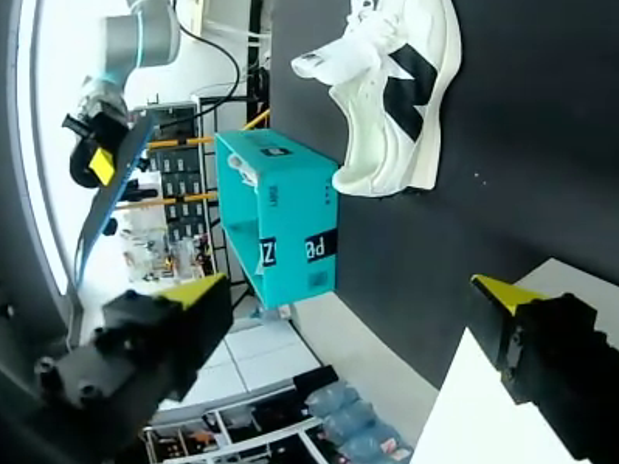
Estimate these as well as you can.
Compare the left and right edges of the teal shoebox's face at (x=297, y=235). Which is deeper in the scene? right
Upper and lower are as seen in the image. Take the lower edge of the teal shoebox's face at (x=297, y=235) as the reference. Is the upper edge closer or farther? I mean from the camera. closer
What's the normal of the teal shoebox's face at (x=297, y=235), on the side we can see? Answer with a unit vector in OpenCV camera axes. x=0.45, y=0.41, z=-0.79
